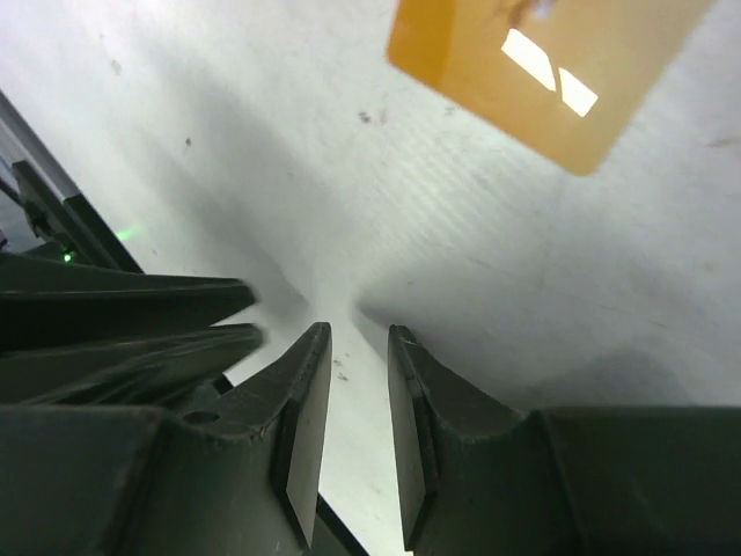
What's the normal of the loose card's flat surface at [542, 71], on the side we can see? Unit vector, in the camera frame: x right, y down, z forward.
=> x=-0.64, y=0.45, z=-0.63
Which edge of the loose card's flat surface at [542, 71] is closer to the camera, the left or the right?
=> The right edge
